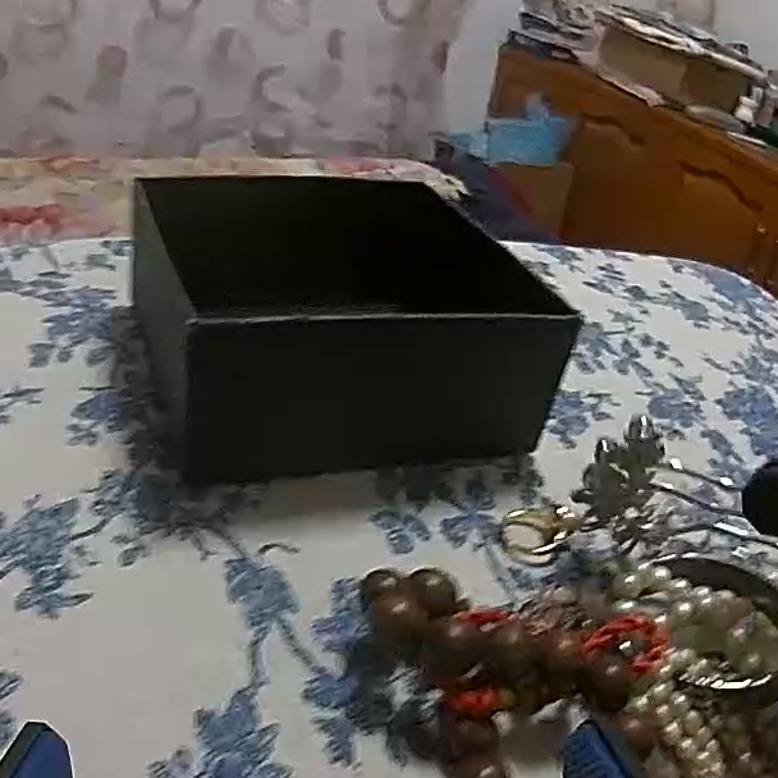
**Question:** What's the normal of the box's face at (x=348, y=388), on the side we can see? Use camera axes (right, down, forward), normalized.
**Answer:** (0.37, 0.55, -0.75)

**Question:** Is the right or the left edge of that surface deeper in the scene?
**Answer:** right

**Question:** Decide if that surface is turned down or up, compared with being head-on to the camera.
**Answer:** down

